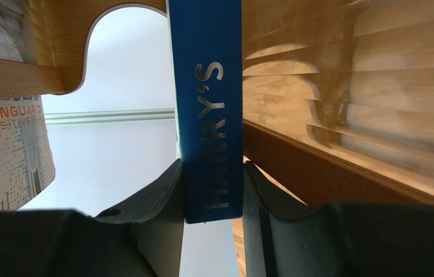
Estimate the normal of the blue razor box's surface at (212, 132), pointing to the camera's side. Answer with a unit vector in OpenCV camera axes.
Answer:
x=0.13, y=0.25, z=-0.96
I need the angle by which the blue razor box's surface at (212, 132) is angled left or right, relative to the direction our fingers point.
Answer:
Right by 9 degrees.
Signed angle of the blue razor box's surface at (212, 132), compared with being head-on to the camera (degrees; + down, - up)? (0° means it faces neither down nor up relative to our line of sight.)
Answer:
13
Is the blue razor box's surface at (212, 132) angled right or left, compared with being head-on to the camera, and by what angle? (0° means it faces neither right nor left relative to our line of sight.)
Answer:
Right by 7 degrees.
